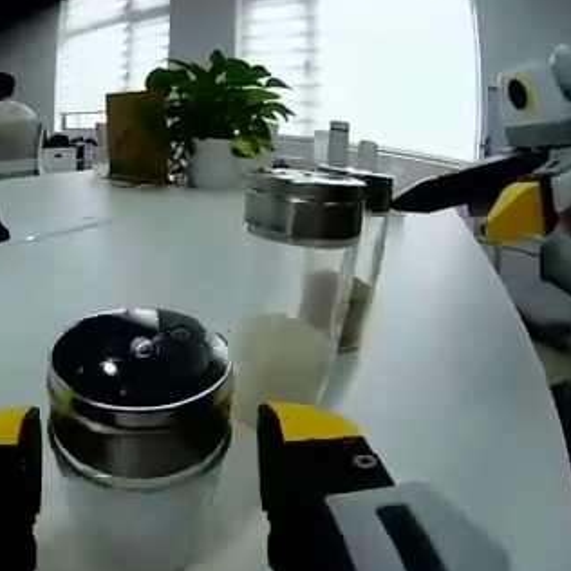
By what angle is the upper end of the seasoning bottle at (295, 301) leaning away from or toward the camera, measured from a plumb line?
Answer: away by 1°
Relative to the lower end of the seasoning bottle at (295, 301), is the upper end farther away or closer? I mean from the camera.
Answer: closer
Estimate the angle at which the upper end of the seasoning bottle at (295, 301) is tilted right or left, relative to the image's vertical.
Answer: right by 7°
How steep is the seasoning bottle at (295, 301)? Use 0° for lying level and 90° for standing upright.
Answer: 86°
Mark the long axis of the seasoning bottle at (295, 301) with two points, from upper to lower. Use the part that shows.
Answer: (306, 169) and (273, 430)
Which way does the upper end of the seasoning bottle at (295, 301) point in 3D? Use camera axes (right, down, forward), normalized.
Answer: (0.09, -0.93, -0.35)
